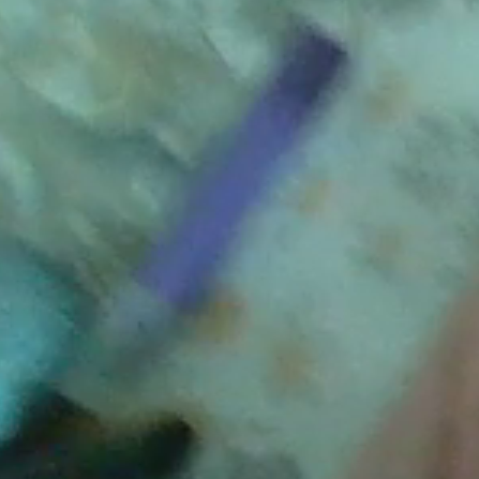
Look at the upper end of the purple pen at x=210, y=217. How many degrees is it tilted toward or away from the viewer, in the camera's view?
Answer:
6 degrees away
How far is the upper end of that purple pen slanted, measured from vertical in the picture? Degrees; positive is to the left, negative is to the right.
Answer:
-34
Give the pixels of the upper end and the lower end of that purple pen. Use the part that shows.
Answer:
x=331, y=39 and x=86, y=402
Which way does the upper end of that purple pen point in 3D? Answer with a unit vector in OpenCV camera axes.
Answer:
[0.53, -0.84, 0.11]
